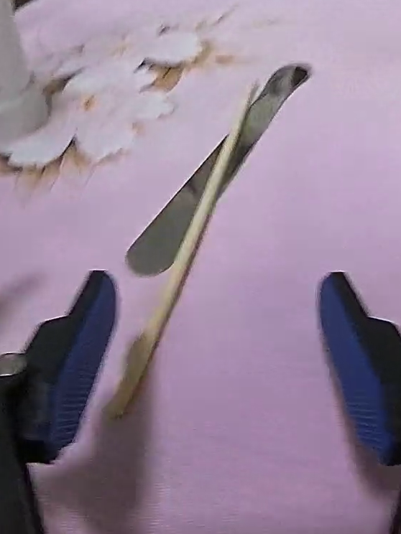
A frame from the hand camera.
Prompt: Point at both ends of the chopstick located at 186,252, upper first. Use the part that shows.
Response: 255,84 and 116,418

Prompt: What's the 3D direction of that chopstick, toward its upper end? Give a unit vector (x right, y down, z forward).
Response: [0.30, -0.78, 0.55]

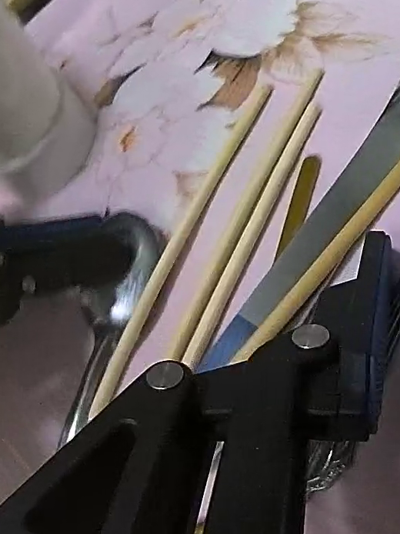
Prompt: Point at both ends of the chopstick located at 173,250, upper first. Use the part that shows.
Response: 269,85 and 94,420

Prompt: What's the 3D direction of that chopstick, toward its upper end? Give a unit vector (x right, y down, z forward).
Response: [0.46, -0.87, 0.16]

